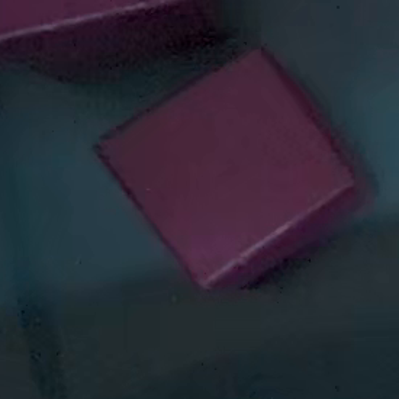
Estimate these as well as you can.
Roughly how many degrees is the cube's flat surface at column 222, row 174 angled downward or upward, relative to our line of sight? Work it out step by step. Normal (right, down, forward): [-0.27, -0.07, -0.96]
Result: Up by 5°.
